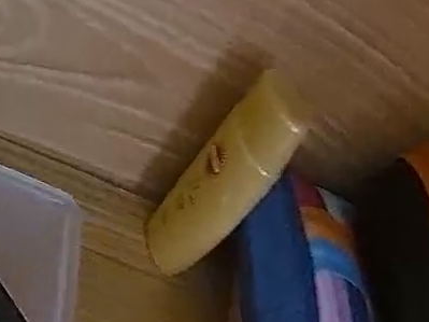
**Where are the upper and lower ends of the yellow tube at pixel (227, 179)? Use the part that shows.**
(292, 85) and (155, 269)

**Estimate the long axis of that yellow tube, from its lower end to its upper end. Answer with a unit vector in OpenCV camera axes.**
(0.55, -0.70, -0.46)

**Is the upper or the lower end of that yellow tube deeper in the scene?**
the lower end

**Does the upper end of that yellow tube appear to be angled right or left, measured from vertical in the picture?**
right

